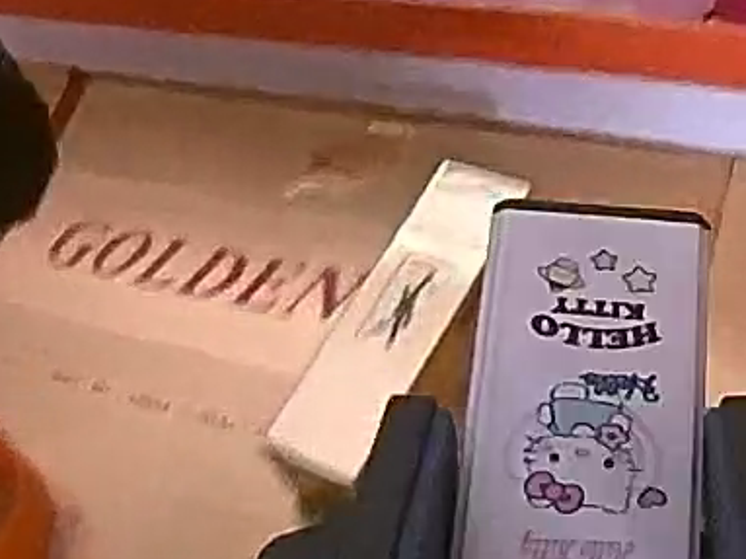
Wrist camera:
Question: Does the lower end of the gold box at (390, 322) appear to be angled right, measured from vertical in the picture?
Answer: No.

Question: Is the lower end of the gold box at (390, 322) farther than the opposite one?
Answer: No.

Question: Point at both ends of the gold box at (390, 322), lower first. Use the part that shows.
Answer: (289, 482) and (491, 161)

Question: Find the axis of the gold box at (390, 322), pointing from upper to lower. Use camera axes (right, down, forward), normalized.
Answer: [-0.50, 0.76, -0.40]

